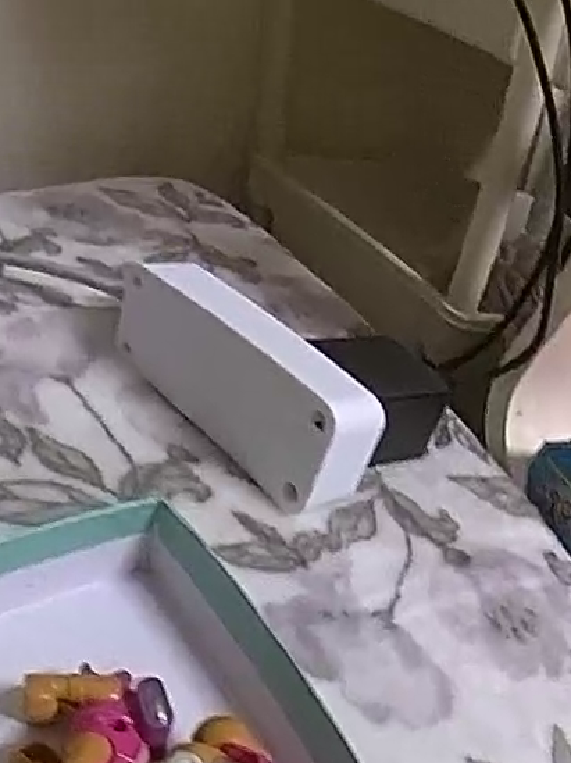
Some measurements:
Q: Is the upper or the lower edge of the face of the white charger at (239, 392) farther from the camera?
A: The lower edge.
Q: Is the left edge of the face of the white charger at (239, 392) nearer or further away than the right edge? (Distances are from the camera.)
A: Further away.
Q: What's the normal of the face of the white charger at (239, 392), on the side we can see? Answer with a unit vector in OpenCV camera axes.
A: x=-0.67, y=0.11, z=-0.73
